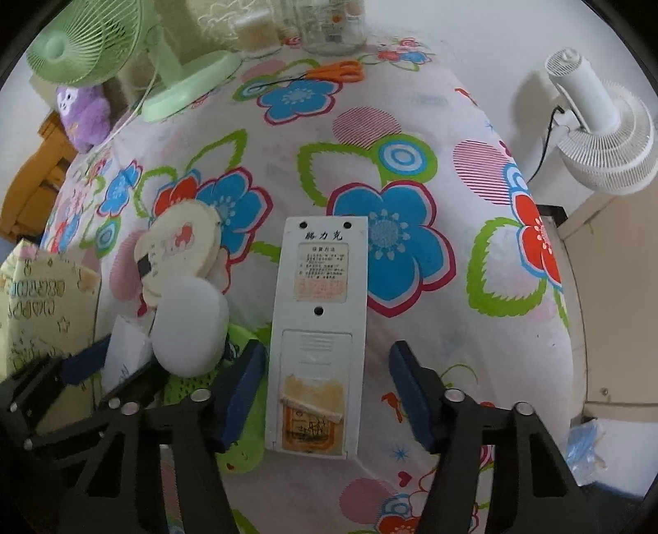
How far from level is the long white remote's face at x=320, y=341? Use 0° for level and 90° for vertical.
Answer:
0 degrees
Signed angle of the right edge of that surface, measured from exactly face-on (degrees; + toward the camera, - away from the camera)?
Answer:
9
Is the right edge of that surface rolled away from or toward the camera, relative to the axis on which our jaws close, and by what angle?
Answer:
8 degrees toward the camera
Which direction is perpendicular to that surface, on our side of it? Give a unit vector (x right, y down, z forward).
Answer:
(-0.12, -0.34, -0.93)
